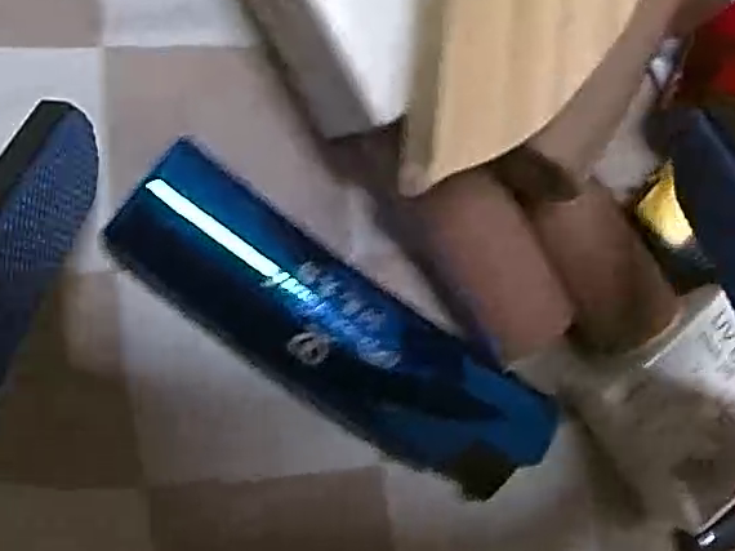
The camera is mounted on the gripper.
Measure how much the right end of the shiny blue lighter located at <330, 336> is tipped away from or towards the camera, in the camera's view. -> 15° away
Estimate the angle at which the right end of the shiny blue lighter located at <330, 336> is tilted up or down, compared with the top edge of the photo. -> 35° down
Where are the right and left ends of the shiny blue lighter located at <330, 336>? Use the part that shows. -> <536, 465> and <137, 186>
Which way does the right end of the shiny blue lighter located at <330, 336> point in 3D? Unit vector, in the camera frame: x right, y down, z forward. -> [0.77, 0.59, 0.23]
